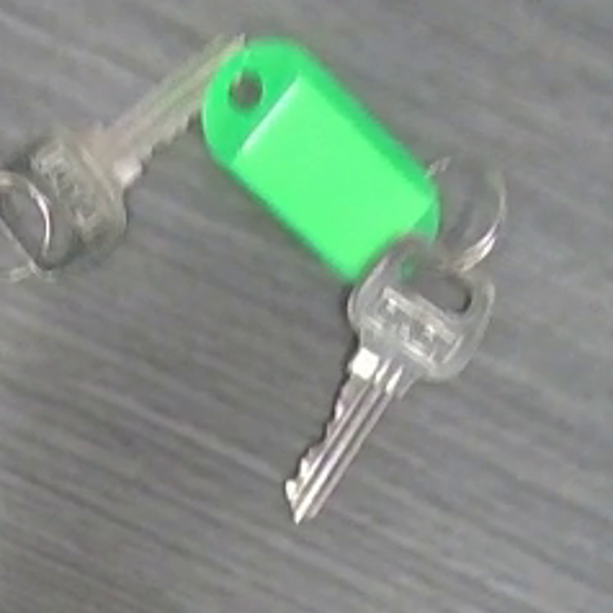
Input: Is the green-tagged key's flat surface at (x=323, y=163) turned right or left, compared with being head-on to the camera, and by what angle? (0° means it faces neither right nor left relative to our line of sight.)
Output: right by 11°
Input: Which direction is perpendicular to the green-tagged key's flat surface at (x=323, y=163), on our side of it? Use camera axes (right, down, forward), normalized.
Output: [0.17, -0.02, -0.98]
